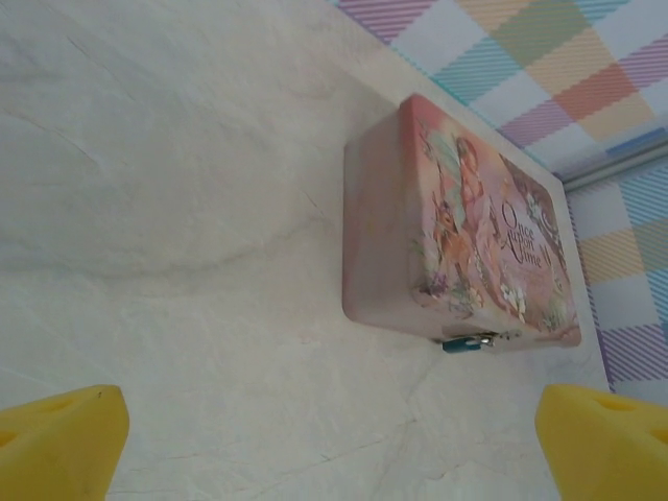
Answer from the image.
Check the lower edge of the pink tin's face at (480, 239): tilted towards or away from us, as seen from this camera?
Towards
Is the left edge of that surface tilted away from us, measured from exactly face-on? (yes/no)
No
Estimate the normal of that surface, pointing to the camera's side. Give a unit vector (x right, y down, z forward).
(0.64, -0.29, -0.71)
